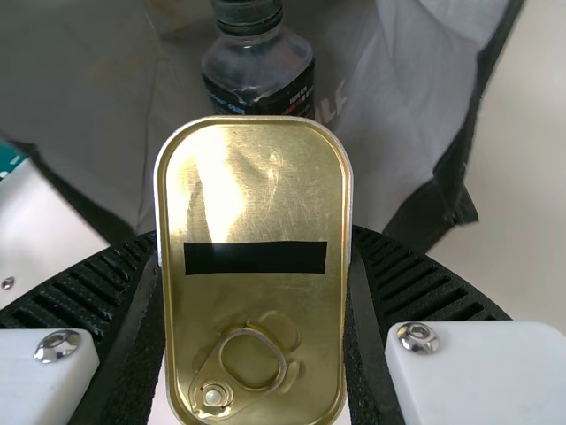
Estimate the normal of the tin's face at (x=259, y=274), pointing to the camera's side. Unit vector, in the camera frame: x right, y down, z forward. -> x=0.02, y=0.05, z=-1.00
